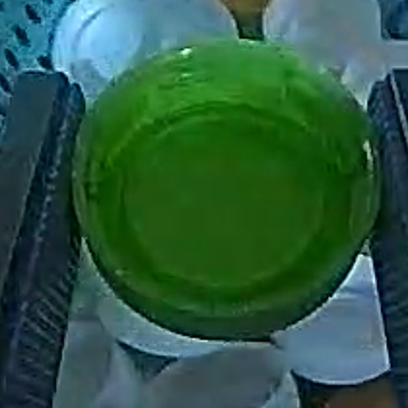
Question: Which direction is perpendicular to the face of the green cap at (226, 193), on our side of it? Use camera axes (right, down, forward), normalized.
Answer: x=-0.02, y=0.04, z=-1.00

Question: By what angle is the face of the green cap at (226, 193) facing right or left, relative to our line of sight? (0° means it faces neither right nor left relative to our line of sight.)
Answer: 0°.

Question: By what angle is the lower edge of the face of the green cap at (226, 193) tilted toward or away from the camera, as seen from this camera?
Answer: Away from the camera by 2°.

